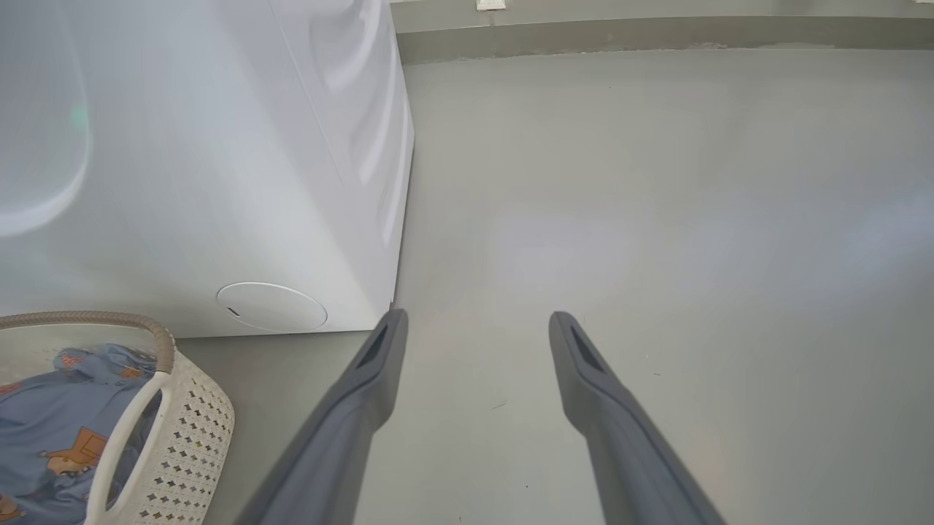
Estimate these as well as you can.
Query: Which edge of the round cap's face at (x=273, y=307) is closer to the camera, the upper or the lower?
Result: upper
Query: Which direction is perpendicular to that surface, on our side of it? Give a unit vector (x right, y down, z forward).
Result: [0.03, 0.81, -0.59]
